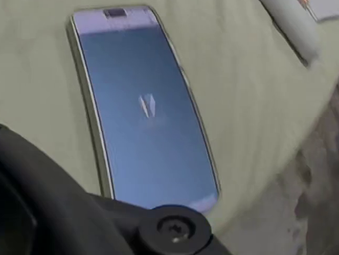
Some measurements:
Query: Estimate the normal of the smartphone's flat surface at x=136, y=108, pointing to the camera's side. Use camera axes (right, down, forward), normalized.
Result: x=0.56, y=-0.33, z=-0.76
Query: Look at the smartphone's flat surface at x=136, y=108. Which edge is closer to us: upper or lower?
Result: lower
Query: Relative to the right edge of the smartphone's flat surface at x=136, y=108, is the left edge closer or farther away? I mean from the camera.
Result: closer
